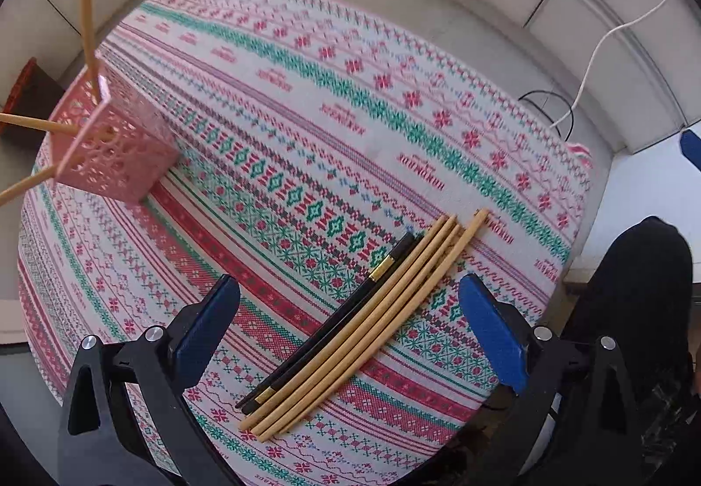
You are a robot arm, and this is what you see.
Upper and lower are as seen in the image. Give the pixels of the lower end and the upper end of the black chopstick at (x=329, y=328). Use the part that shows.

(x=240, y=411) and (x=413, y=235)

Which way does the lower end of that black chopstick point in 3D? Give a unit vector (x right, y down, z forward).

[-0.67, 0.74, -0.04]

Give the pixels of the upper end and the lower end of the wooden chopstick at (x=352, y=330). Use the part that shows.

(x=451, y=214) and (x=240, y=429)

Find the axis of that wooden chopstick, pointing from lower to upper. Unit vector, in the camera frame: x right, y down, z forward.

[0.67, -0.74, 0.05]

